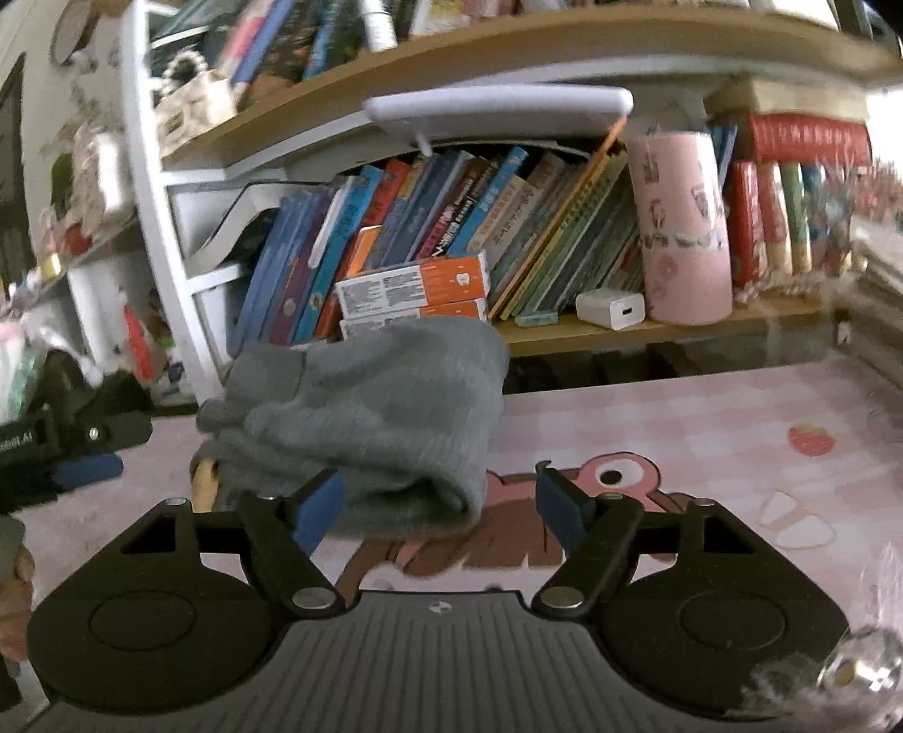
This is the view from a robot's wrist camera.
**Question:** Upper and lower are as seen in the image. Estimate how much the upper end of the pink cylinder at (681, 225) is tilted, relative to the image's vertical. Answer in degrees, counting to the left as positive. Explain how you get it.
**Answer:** Ends: upper (666, 126); lower (687, 325)
Result: 6

